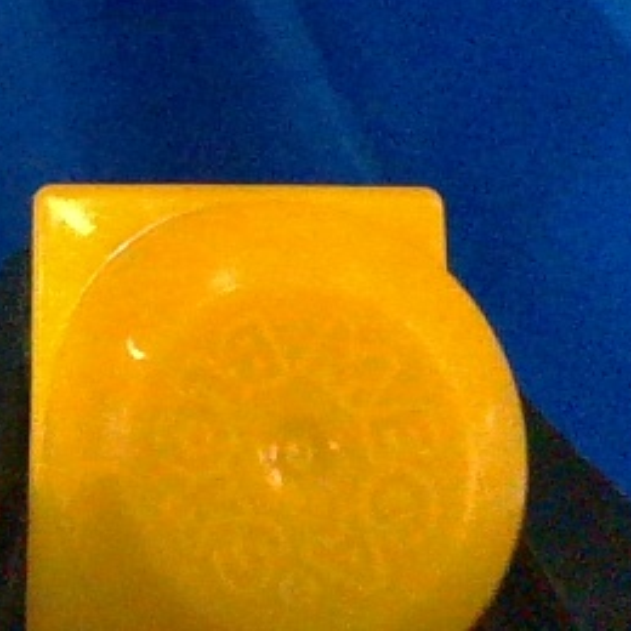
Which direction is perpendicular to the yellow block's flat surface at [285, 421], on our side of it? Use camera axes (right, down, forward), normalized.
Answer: (0.08, -0.08, -0.99)
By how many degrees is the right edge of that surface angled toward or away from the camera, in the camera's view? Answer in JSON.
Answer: {"direction": "away", "degrees": 3}
